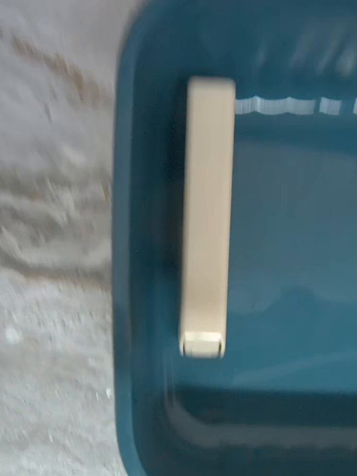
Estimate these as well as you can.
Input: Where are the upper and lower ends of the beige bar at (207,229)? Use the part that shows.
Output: (211,78) and (204,357)
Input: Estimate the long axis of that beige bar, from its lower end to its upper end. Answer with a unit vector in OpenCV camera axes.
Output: x=0.03, y=-0.98, z=0.19
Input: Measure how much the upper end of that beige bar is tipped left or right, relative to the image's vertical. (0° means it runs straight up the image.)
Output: 1° right
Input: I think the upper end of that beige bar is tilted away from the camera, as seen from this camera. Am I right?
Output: yes
